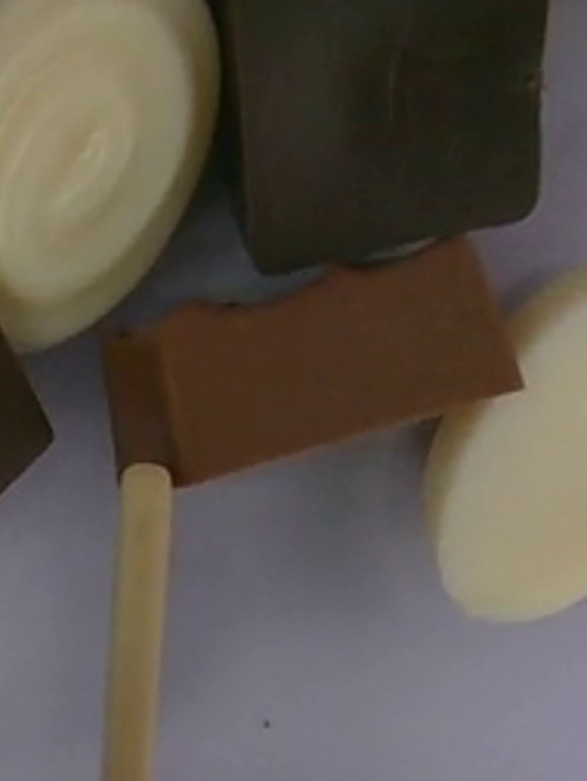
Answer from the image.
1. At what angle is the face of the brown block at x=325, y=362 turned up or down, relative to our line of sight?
1° up
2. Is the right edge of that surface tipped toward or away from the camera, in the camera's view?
Away from the camera
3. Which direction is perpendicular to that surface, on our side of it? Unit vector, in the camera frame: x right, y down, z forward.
(0.32, -0.01, -0.95)
